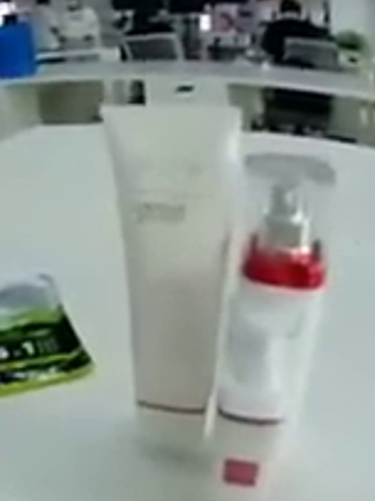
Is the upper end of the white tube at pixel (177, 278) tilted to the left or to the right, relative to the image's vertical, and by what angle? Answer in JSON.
{"direction": "right", "degrees": 1}
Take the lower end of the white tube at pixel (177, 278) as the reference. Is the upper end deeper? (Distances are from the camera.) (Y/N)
N
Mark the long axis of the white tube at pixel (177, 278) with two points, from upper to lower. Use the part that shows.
(174, 104) and (168, 452)
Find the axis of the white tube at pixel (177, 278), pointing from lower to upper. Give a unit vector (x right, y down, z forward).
x=0.03, y=-0.93, z=-0.36
